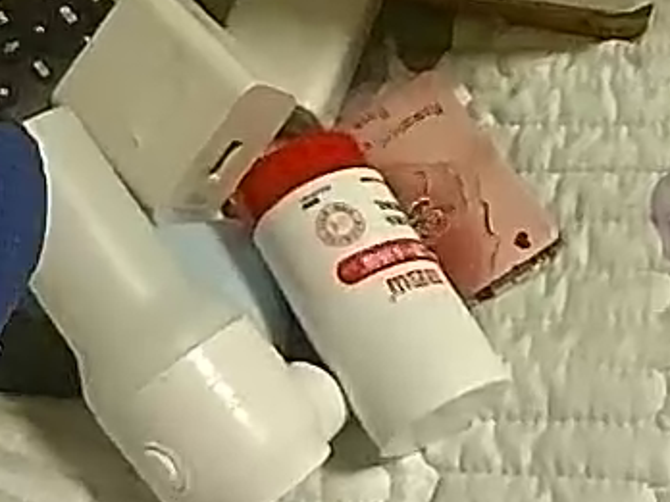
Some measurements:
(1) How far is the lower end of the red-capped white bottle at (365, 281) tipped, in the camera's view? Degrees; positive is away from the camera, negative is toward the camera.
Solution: -18
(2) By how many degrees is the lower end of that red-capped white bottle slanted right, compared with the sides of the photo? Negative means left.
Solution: 31
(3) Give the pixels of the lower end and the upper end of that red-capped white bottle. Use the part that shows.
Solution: (456, 424) and (279, 135)
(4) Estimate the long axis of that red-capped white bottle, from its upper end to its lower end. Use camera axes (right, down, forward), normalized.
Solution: (0.46, 0.82, -0.34)
